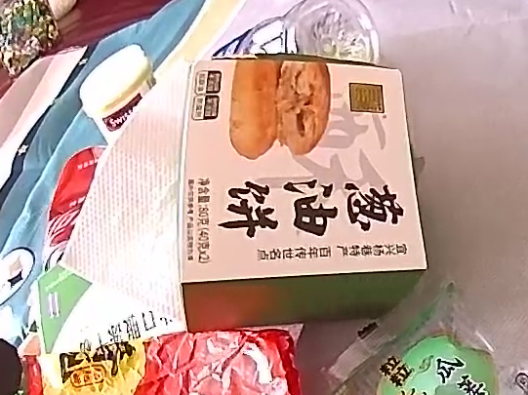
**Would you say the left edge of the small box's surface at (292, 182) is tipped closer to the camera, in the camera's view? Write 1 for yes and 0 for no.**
1

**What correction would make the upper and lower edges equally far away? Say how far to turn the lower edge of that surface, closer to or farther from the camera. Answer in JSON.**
{"turn": "farther", "degrees": 28}

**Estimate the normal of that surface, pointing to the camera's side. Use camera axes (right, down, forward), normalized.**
x=0.09, y=-0.44, z=-0.89

